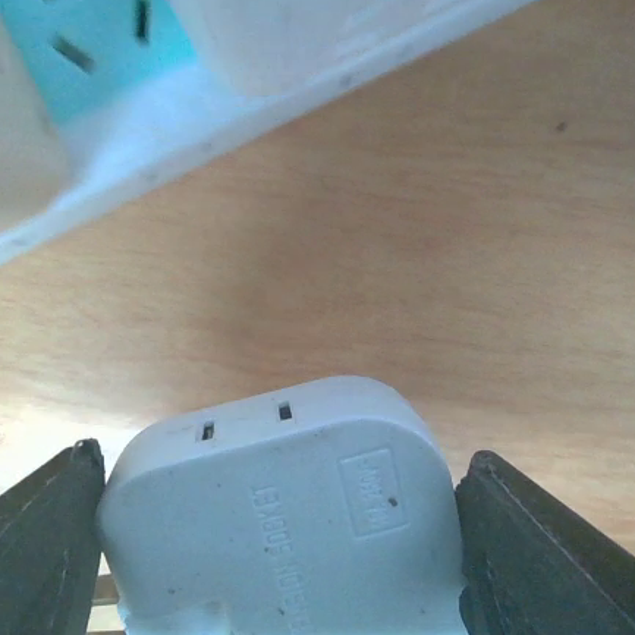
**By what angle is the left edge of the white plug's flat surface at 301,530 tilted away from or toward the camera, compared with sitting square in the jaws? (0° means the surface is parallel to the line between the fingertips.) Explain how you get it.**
Normal (right, down, forward): x=0.11, y=0.13, z=-0.99
Line between the fingertips: x=1.00, y=0.00, z=0.06
Result: Toward by 3°

